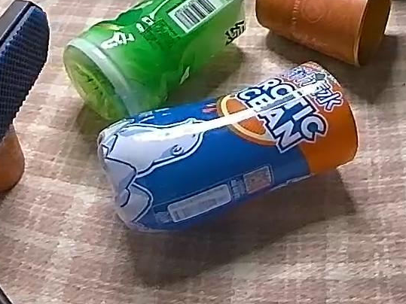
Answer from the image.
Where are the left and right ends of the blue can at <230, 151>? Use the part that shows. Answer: <108, 190> and <347, 99>
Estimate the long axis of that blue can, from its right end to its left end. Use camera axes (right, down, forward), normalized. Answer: (-0.92, 0.36, -0.16)
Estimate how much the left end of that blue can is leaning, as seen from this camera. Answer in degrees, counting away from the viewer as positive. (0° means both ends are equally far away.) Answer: -13
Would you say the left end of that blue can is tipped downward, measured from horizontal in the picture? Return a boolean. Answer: true
